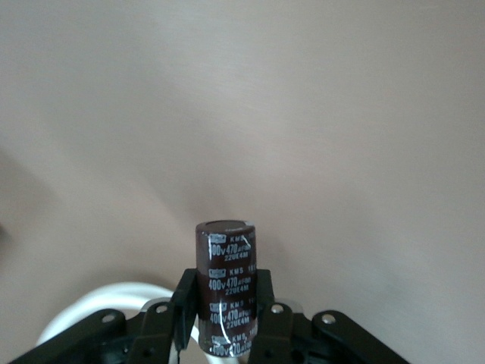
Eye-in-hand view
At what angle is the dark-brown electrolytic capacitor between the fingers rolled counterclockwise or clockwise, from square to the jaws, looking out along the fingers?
0 deg

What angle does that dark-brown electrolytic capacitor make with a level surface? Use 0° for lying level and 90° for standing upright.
1 deg

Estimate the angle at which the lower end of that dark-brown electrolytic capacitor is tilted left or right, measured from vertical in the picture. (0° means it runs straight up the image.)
1 deg right

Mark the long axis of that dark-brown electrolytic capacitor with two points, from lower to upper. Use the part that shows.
column 227, row 357 and column 224, row 220

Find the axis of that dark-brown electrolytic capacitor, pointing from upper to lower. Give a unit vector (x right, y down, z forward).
(0.02, 1.00, 0.06)

